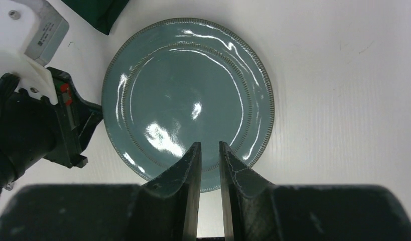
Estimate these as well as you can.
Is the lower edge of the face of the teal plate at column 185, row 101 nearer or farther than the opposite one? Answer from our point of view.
farther

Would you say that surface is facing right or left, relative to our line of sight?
left

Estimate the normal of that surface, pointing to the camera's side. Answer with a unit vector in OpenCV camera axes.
[-0.16, 0.22, -0.96]

